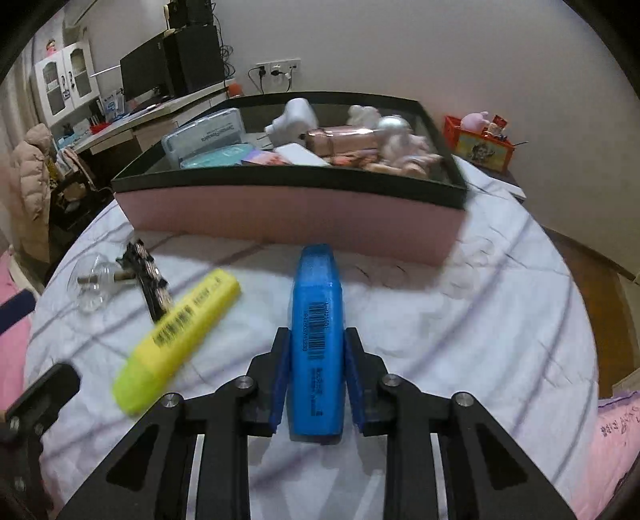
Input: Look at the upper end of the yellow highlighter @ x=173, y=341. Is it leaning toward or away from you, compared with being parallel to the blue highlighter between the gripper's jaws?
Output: toward me
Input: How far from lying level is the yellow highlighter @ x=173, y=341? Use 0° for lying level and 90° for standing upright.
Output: 3°
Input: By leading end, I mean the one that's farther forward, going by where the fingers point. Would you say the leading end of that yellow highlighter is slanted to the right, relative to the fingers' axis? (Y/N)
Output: Y
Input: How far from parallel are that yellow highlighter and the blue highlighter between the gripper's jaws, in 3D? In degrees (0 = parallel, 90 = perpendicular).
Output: 31°
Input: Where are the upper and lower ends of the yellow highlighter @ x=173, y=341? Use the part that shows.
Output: x=233, y=276 and x=120, y=408
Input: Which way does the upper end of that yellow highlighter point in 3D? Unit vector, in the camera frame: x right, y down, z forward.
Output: [0.51, -0.63, 0.58]
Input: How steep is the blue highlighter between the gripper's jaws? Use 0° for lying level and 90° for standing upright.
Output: 4°
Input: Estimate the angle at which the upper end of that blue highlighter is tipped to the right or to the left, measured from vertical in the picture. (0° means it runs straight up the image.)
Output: 1° to the right
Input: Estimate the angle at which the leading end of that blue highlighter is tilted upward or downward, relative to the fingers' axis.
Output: 42° upward
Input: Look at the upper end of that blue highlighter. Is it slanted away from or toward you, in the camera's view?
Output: away from me
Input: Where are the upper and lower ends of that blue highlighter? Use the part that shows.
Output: x=318, y=244 and x=316, y=436
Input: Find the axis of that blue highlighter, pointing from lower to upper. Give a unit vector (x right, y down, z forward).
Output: [0.00, -0.81, 0.59]
